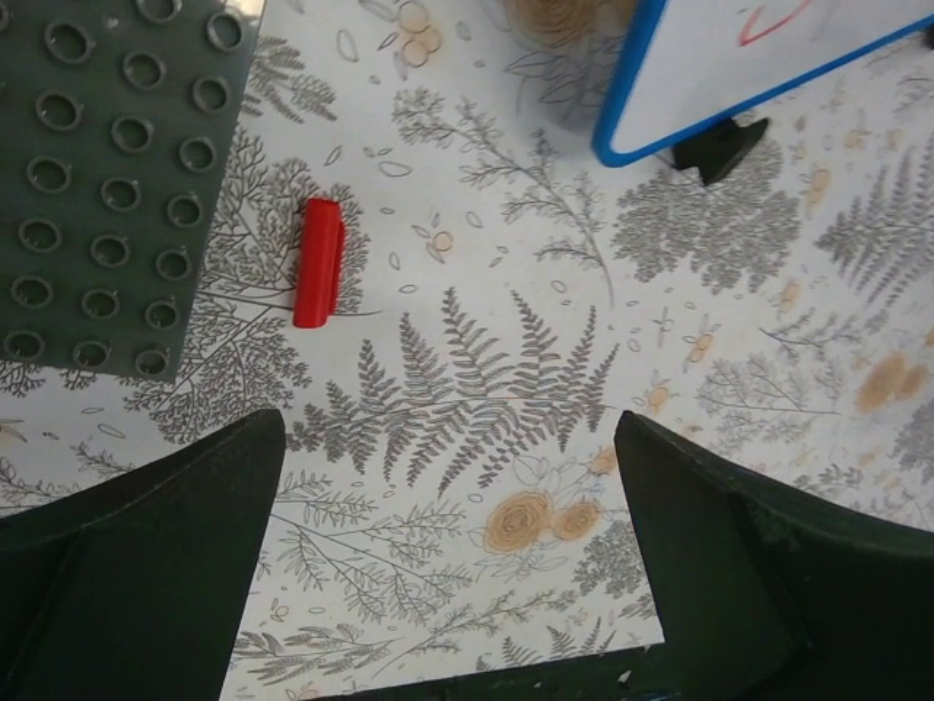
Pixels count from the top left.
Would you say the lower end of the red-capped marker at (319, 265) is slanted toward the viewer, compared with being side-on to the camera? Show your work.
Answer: Ends: lower (312, 329); upper (327, 200)
Axis, upper to lower (right, down, forward): (-0.20, 0.92, 0.35)
Result: no
